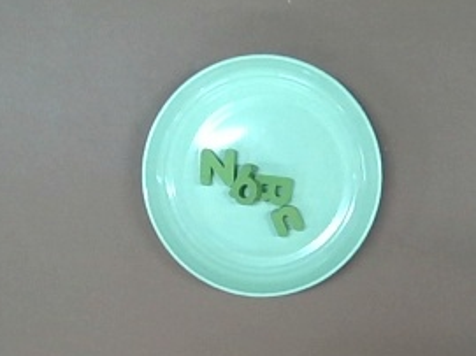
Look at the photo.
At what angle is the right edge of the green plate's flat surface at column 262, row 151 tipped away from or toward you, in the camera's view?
3 degrees toward
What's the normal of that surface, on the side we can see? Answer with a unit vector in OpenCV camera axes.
x=-0.08, y=0.02, z=-1.00
